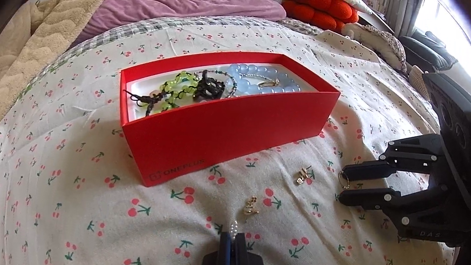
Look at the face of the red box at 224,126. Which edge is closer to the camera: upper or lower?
the upper edge
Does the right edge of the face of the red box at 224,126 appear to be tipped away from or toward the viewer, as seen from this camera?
away from the viewer
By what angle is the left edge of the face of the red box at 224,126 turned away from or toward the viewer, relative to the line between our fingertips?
toward the viewer by 26 deg
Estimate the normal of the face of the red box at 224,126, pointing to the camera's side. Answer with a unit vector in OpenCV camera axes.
[0.46, 0.60, -0.66]
